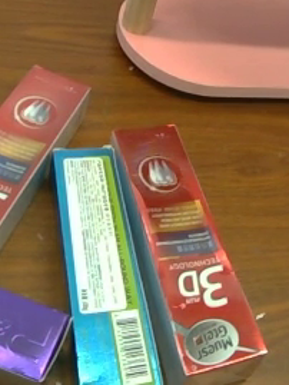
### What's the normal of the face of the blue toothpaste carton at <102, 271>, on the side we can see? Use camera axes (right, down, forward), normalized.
x=0.20, y=-0.57, z=-0.80

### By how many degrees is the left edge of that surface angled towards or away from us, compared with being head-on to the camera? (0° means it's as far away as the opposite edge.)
9 degrees towards.

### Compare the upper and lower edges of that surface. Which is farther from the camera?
Upper.

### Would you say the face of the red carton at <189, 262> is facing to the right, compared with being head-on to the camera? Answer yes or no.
Yes.

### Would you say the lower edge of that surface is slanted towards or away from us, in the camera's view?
Towards.

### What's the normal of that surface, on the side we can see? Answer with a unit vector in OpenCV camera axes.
x=0.19, y=-0.57, z=-0.80

